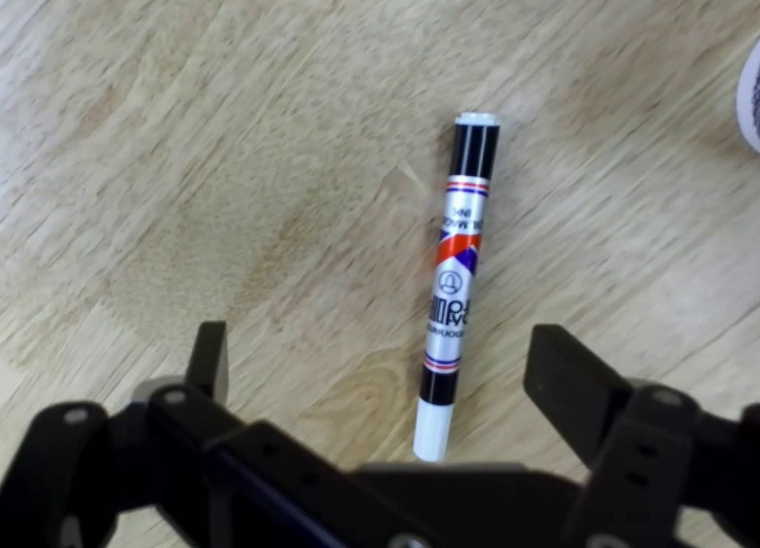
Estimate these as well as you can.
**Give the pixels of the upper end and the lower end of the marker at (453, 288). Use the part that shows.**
(480, 113) and (426, 460)

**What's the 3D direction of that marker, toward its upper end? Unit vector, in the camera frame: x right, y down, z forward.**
[0.11, -0.95, -0.29]

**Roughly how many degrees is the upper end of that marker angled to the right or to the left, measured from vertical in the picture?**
Right by 9°.

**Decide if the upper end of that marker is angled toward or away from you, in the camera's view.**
Toward.

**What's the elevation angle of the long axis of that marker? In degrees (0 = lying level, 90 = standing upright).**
1°.

